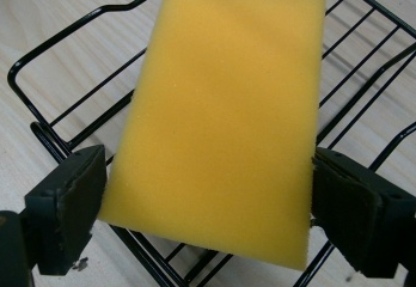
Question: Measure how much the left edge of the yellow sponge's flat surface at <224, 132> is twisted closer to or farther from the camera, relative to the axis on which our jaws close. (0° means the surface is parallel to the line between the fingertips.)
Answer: farther from the camera by 3°

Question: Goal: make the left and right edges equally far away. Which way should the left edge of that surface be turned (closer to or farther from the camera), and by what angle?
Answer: turn it farther from the camera by 7°

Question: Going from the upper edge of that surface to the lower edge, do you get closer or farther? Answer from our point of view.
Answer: closer

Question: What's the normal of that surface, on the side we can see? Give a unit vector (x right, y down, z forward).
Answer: [0.06, -0.16, -0.99]

